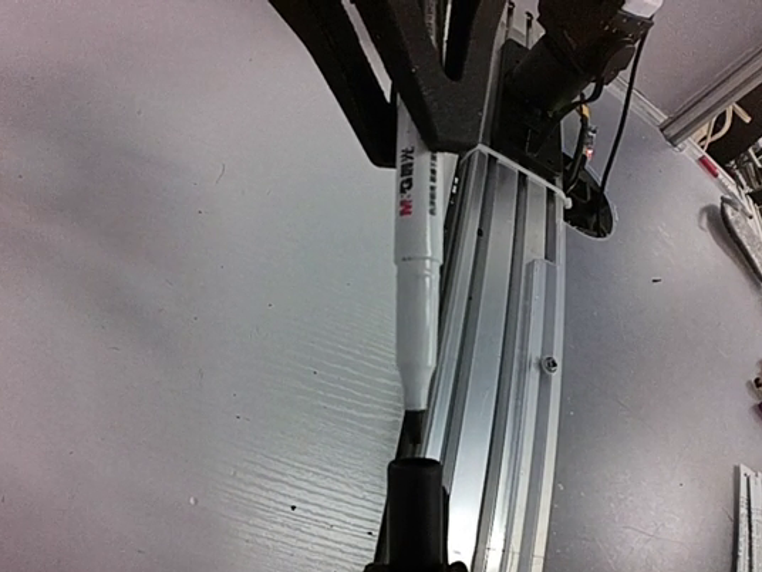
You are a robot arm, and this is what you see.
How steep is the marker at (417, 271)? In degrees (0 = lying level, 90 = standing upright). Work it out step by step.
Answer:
Ends: upper (419, 100); lower (416, 443)
Axis, lower to upper (right, down, forward): (0.01, -0.99, 0.13)
Up: (0.37, -0.44, -0.82)
Result: 20°
